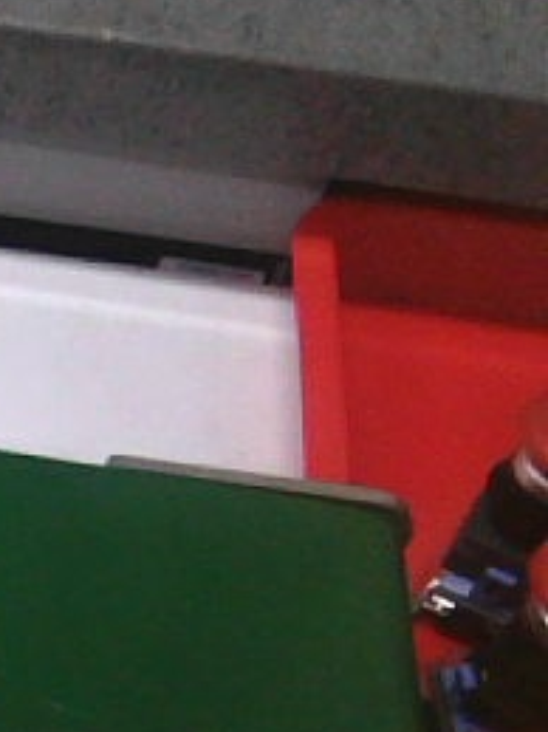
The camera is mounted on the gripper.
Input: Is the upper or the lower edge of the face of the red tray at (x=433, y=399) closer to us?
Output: The lower edge
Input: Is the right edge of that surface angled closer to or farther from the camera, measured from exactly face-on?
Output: Farther
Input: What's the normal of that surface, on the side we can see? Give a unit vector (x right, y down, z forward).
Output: (0.30, -0.69, -0.66)
